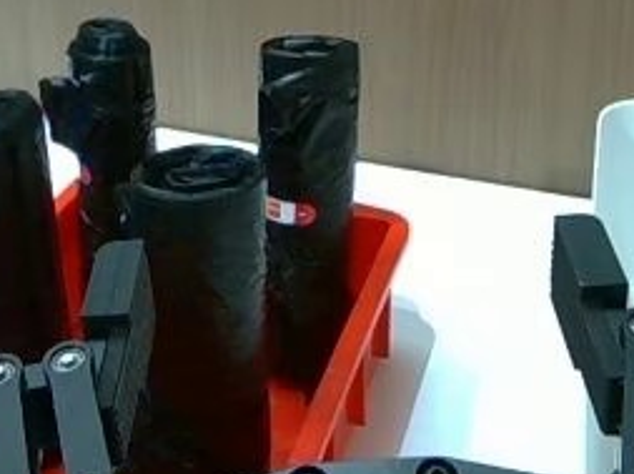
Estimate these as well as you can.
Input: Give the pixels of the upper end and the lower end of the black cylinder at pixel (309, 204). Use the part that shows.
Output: (313, 36) and (304, 387)
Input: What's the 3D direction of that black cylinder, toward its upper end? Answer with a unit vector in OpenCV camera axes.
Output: x=0.02, y=-0.88, z=-0.47
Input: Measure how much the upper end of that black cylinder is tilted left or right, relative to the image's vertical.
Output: right by 2 deg
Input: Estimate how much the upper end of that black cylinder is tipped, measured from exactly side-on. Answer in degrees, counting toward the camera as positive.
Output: 27
